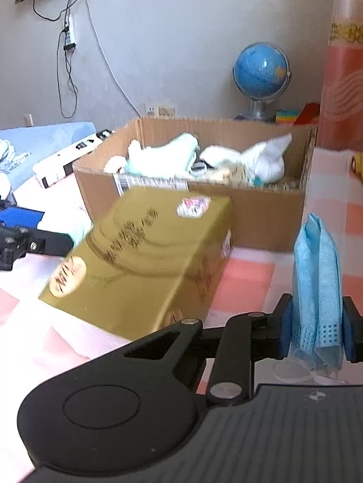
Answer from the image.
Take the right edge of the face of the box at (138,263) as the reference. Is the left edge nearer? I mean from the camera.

nope

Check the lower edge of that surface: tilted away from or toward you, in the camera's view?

toward

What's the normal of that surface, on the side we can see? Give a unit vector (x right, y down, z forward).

[-0.17, -0.74, -0.65]

